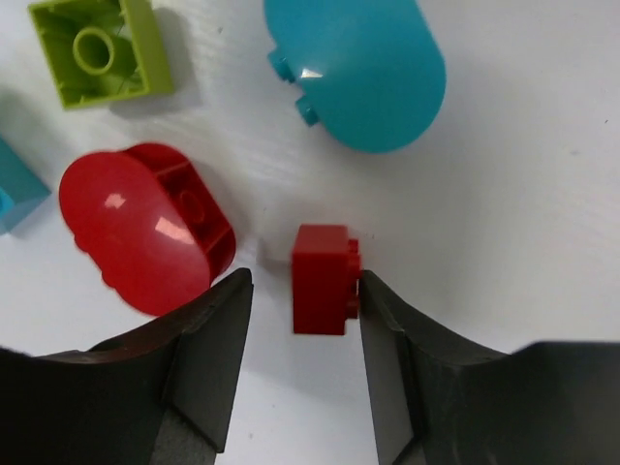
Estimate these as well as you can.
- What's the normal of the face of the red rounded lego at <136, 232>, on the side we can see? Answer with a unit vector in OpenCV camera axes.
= [-0.10, 0.31, -0.95]
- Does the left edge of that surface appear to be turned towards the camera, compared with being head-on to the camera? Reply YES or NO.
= NO
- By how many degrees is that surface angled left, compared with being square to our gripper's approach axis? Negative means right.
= 5
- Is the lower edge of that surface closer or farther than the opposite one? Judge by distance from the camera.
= Farther
